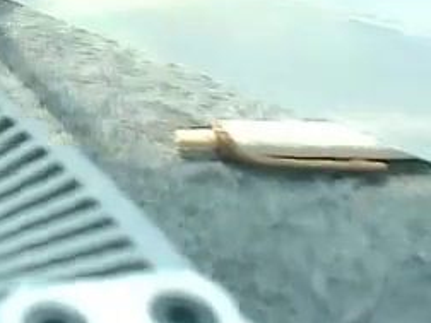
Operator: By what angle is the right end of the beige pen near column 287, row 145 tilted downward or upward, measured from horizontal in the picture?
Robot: 5° downward.
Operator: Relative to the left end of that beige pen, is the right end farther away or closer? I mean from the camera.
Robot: Farther away.
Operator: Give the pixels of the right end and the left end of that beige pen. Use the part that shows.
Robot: column 412, row 156 and column 175, row 134
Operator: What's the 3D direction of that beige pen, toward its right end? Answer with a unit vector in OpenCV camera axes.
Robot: [0.96, 0.05, 0.26]
